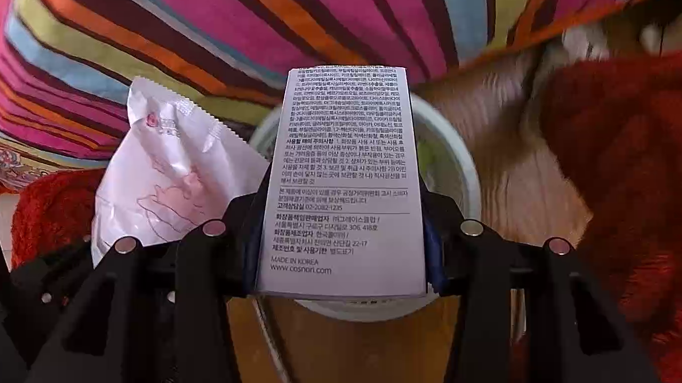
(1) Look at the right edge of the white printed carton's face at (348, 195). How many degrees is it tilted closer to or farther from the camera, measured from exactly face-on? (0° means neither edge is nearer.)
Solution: Closer to the camera by 1°.
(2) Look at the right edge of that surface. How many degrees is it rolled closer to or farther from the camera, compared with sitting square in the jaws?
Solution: Closer to the camera by 2°.
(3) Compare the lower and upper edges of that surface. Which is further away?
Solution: The upper edge.
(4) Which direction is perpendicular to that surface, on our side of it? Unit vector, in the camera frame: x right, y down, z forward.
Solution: [-0.05, -0.31, -0.95]
